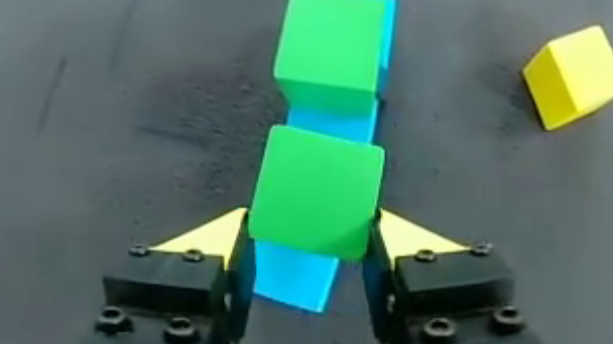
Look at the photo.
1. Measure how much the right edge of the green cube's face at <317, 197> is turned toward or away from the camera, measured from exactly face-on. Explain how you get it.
Normal (right, down, forward): x=-0.08, y=-0.10, z=-0.99
Result: Toward the camera by 3°
